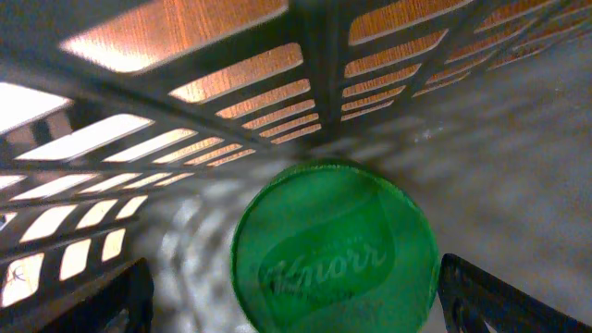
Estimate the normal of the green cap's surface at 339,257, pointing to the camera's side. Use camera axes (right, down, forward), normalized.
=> x=-0.13, y=0.02, z=-0.99
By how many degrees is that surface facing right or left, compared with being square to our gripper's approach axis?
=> 8 degrees left
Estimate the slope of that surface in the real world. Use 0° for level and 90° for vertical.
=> 4 degrees
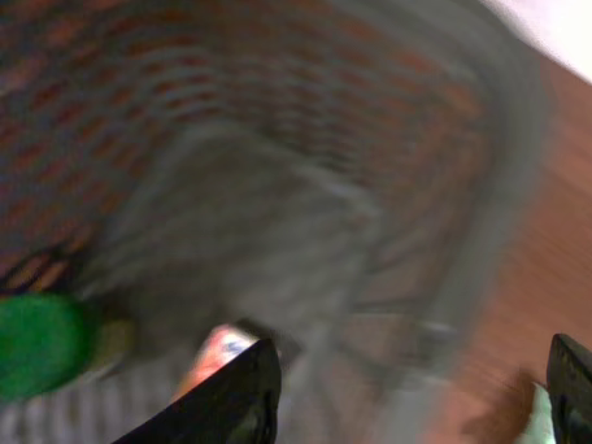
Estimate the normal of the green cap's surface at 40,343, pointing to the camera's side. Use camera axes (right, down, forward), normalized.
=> x=-0.02, y=-0.21, z=-0.98
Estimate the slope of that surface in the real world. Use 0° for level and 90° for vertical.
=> 2 degrees
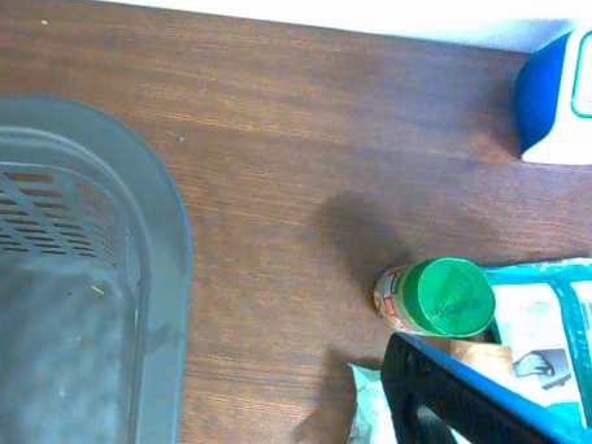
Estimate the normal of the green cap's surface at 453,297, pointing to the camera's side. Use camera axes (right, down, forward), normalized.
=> x=0.23, y=-0.20, z=-0.95
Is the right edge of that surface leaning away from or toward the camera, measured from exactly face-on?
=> Away from the camera
